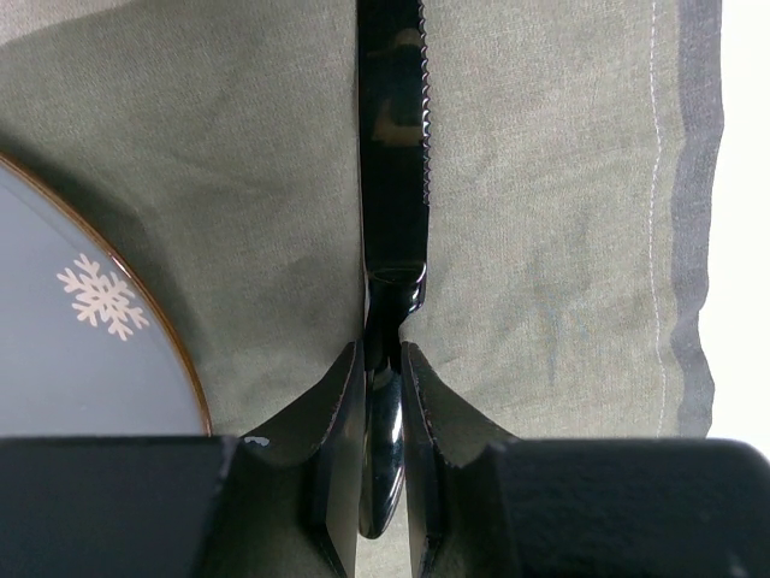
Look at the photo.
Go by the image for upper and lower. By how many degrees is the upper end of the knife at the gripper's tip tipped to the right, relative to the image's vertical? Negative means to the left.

2

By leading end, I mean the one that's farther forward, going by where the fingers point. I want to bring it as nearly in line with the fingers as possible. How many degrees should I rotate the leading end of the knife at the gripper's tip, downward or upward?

Turn it 56° down.

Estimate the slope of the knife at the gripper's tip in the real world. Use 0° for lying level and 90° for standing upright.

4°.

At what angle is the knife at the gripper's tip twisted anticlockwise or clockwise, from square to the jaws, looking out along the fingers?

3° clockwise.

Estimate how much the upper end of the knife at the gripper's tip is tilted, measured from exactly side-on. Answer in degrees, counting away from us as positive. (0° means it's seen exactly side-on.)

-19

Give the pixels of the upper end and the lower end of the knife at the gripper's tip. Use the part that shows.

(400,0) and (380,538)

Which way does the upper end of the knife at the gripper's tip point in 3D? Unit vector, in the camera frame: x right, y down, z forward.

(0.03, -0.96, -0.28)

